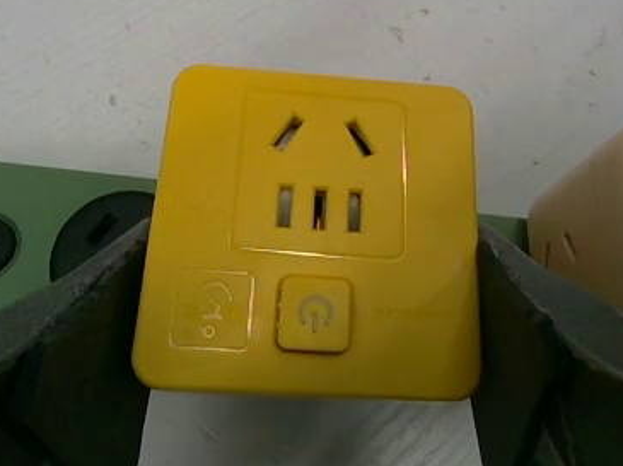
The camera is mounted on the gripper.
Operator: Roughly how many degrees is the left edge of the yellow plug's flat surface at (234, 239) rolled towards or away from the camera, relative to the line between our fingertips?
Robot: towards by 8 degrees
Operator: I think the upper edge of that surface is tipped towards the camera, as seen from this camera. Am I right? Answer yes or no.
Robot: no
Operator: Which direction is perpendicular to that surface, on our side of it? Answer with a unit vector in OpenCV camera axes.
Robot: [0.09, -0.25, -0.96]
